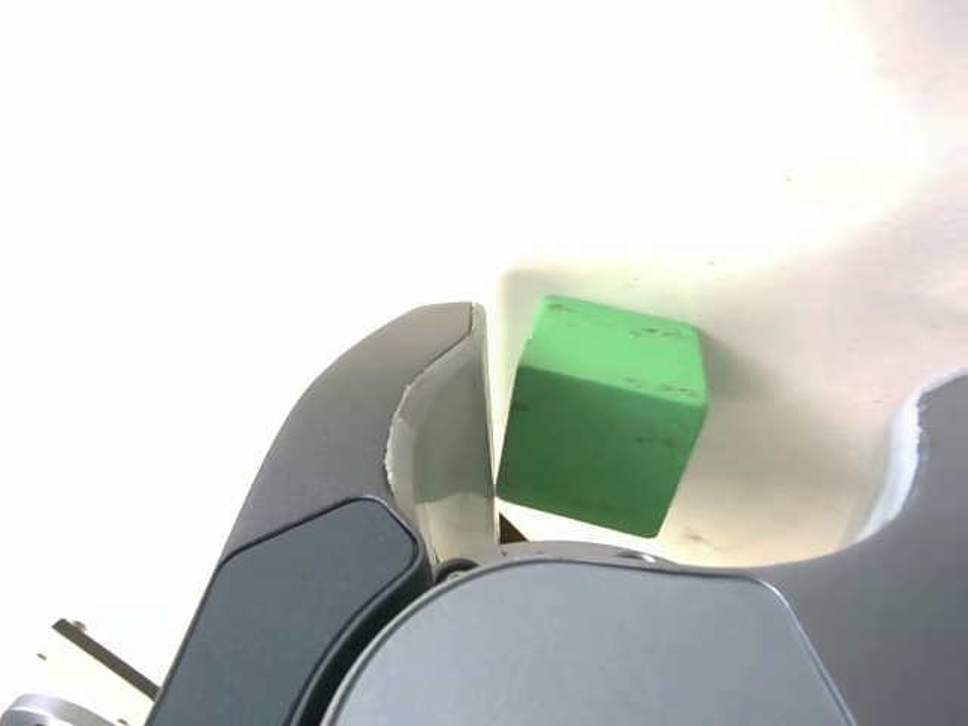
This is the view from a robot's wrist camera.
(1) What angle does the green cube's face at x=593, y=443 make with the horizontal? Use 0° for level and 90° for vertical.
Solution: 3 deg
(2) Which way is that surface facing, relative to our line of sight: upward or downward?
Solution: down
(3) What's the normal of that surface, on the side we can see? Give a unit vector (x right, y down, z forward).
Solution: [-0.22, 0.45, -0.87]
